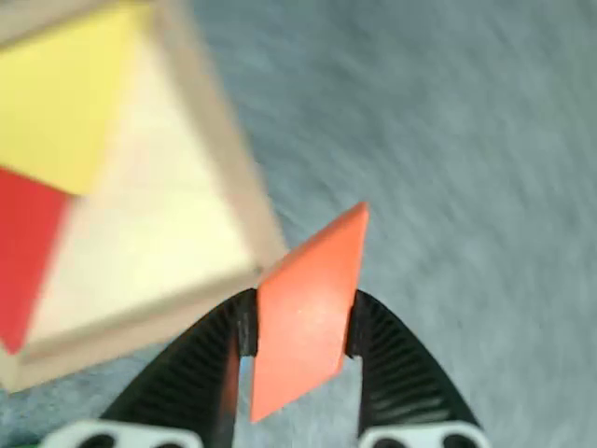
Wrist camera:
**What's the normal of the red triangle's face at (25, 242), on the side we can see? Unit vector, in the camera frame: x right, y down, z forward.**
[0.10, 0.27, -0.96]

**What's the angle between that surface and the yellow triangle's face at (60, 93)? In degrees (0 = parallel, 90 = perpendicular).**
1 deg

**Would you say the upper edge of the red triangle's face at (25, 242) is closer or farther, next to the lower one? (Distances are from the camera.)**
closer

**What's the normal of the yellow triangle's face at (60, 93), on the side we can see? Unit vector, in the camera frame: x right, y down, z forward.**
[0.11, 0.26, -0.96]

